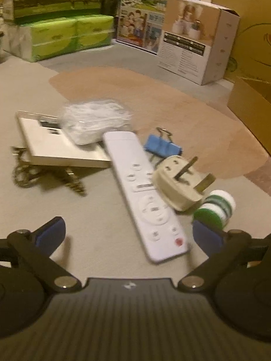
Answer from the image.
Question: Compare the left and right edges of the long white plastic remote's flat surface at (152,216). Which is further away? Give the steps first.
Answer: Normal (right, down, forward): (0.26, -0.58, -0.77)
Result: The right edge.

